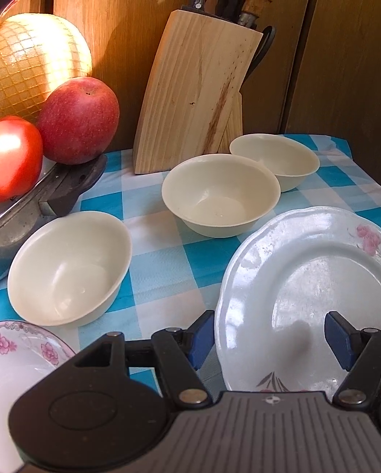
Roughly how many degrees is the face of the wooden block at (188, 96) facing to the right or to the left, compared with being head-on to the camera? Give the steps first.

Normal (right, down, forward): (0.23, 0.67, -0.71)
Result: To the right by 10°.

